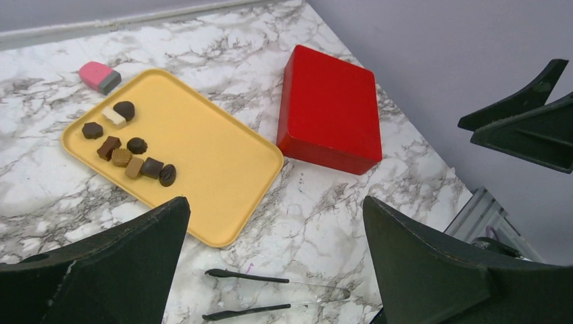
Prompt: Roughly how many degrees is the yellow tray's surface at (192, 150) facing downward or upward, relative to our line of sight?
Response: Up by 28°

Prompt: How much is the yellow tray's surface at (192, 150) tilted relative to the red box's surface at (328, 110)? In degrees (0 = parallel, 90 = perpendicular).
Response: 1°

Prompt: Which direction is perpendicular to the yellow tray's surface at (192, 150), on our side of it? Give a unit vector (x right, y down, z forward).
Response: (0.35, -0.44, -0.83)

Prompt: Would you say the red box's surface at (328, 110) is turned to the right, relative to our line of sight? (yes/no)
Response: Yes

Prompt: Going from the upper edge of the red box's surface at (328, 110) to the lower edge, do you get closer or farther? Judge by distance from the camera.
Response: Closer

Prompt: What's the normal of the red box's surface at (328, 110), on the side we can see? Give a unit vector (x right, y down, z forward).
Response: (0.33, -0.45, -0.83)

